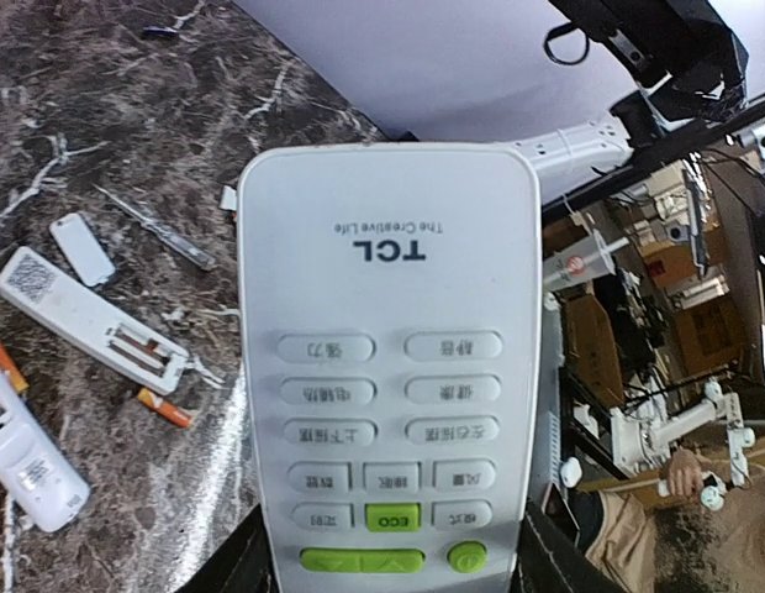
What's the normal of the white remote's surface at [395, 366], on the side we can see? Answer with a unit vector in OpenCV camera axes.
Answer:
(-0.02, 0.09, -1.00)
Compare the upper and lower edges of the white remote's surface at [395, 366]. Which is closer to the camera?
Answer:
upper
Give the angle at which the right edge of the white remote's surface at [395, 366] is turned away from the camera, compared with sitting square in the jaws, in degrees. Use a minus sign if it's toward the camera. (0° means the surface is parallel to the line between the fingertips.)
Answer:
0
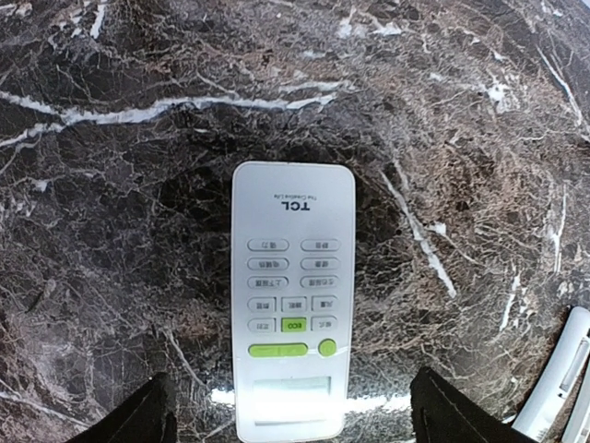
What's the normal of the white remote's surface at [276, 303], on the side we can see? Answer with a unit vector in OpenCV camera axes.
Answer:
(0.19, -0.02, -0.98)
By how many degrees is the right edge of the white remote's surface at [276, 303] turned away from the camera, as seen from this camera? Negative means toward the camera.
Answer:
8
